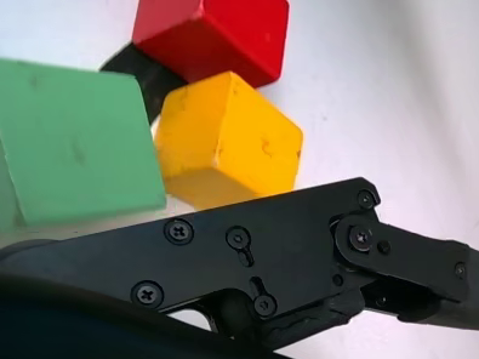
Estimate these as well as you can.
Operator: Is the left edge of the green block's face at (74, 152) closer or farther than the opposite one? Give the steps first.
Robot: Normal (right, down, forward): x=0.70, y=-0.14, z=-0.70
Result: Closer
